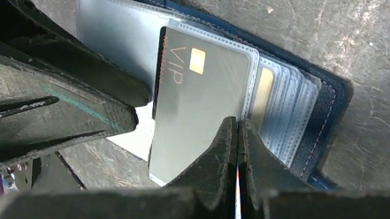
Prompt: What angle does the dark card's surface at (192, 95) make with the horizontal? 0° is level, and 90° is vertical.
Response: 4 degrees.

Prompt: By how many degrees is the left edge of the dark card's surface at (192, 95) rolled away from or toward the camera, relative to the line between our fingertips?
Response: Away by 35 degrees.

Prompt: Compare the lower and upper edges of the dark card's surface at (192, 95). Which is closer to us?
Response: Upper.

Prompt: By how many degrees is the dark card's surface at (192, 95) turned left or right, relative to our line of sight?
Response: Left by 44 degrees.

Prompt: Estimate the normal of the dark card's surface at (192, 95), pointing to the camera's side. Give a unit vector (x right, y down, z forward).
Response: [-0.67, 0.26, -0.70]

